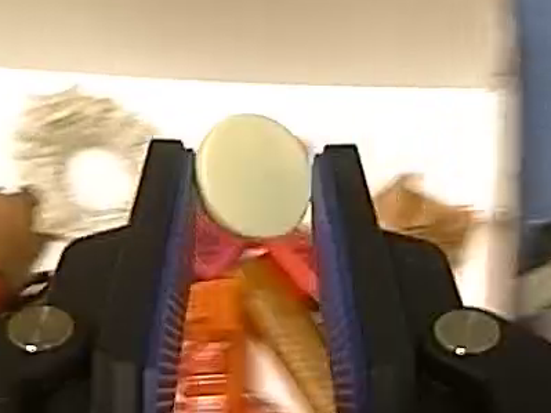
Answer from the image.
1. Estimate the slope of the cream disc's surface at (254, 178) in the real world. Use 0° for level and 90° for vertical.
31 degrees.
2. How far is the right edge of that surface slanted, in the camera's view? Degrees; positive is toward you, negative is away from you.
-14
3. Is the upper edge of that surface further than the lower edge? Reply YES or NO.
YES
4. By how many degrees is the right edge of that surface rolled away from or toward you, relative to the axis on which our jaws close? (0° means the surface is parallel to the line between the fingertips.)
13 degrees away.
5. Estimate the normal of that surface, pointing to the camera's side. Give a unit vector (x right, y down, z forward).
x=0.26, y=-0.16, z=-0.95
